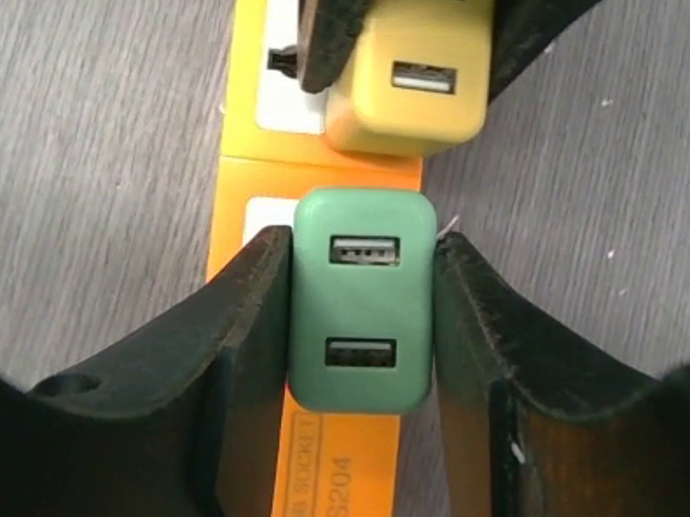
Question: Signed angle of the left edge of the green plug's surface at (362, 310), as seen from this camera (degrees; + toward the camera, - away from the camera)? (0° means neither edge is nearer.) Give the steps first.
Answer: Normal (right, down, forward): (0.02, 0.11, -0.99)
Result: 2

